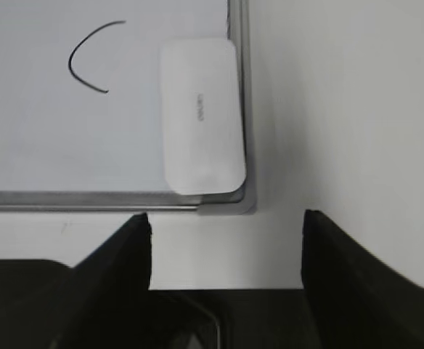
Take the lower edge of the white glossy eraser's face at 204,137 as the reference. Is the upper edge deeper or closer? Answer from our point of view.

deeper

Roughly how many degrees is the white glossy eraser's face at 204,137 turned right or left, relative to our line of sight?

left by 9°

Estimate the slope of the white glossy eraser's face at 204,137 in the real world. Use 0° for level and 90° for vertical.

3°

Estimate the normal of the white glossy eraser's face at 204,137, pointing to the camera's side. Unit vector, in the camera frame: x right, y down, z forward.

[-0.12, -0.17, -0.98]

